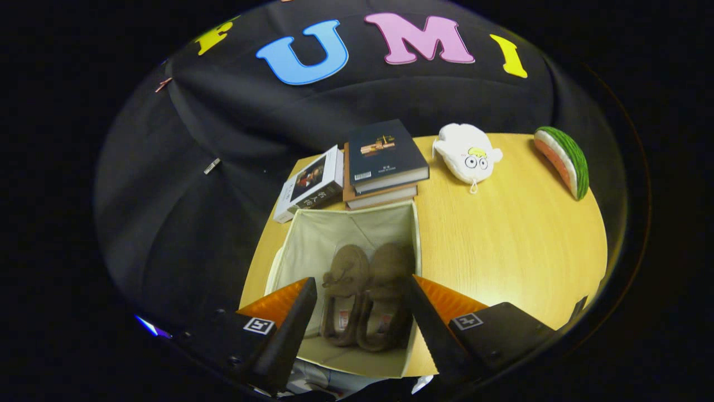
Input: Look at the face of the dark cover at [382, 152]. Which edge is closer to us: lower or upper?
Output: Lower
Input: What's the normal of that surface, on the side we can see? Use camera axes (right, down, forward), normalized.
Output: (-0.35, -0.59, -0.72)
